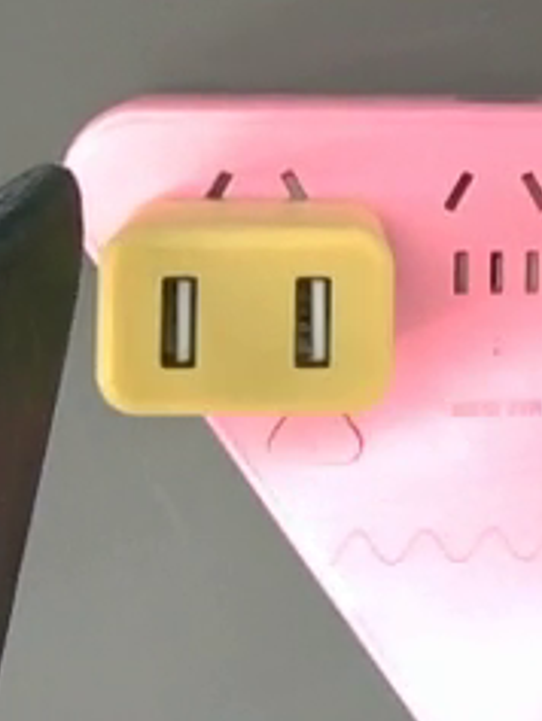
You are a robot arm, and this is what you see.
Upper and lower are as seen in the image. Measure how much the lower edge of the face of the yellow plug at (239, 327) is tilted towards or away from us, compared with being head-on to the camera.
Towards by 2°
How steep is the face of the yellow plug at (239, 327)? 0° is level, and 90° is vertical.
26°
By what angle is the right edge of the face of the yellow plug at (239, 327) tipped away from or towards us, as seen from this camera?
Towards by 5°
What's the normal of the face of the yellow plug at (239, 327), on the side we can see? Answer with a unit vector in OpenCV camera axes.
x=-0.06, y=0.00, z=-1.00
